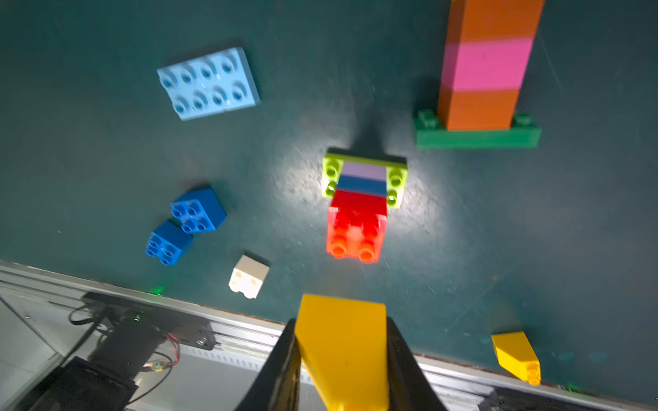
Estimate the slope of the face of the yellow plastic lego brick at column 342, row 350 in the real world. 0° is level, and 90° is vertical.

75 deg

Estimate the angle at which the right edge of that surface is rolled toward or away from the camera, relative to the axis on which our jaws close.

toward by 1 deg

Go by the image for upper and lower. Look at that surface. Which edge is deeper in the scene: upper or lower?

upper

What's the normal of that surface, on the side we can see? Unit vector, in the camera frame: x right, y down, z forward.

(-0.03, -0.68, -0.73)

